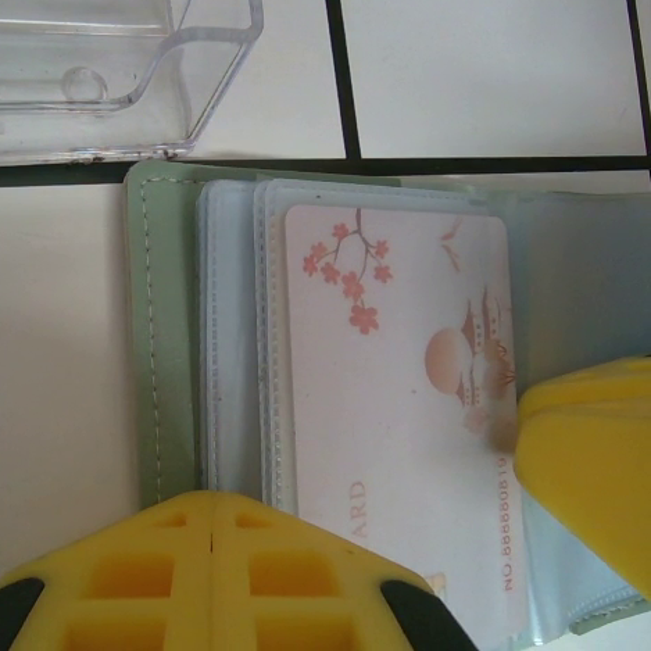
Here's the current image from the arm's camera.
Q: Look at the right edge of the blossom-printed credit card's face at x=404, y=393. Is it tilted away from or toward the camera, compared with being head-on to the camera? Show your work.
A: Normal (right, down, forward): (0.56, -0.03, -0.83)
Result: away
